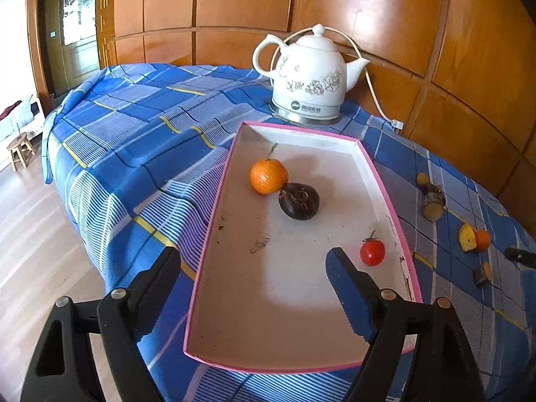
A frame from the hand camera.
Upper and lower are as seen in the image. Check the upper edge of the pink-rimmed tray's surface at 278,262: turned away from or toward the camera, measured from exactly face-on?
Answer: away
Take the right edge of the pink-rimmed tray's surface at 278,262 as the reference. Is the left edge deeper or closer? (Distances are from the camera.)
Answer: closer
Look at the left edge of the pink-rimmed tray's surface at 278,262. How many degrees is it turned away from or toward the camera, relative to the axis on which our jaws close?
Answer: 4 degrees toward
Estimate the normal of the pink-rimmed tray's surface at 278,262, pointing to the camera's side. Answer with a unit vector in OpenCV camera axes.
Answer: x=0.13, y=-0.68, z=-0.73
